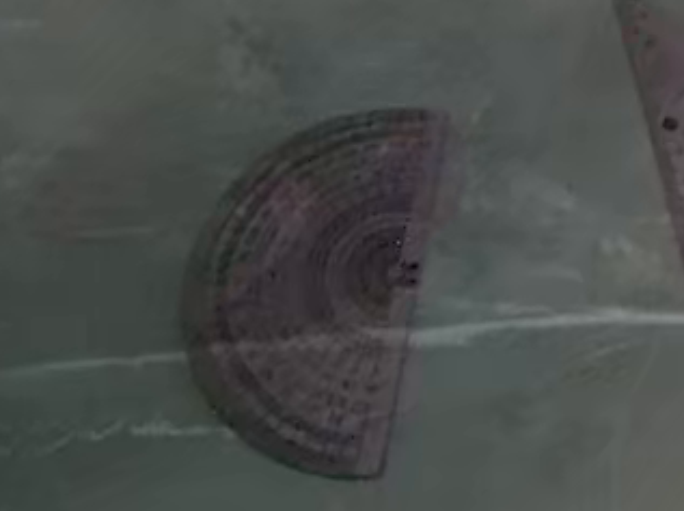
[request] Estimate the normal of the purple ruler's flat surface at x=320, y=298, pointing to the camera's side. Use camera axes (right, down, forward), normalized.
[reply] [0.04, -0.60, -0.80]
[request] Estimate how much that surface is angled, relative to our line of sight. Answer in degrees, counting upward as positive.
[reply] 36
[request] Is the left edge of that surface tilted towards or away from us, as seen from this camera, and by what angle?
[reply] 3 degrees towards us.
